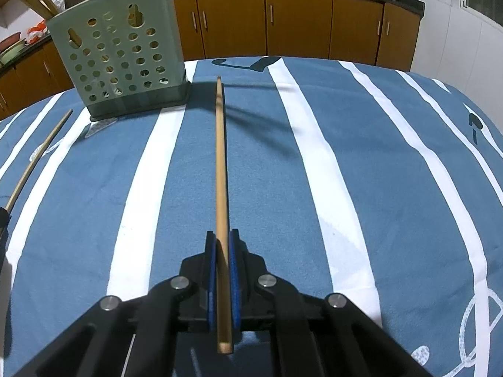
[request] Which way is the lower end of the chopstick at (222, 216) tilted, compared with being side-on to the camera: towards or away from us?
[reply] towards
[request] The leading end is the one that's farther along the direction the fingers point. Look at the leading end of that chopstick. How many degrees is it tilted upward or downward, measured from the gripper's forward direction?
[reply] 33 degrees up
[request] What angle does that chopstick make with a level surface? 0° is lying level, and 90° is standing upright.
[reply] 3 degrees
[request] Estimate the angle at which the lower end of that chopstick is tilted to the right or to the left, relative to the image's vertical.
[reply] 1 degree right
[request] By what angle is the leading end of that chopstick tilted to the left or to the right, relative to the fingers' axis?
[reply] 1 degree left
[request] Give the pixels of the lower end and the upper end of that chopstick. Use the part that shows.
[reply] (225, 353) and (218, 76)
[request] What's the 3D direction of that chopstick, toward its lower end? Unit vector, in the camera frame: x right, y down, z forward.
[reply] [0.10, 0.76, -0.64]
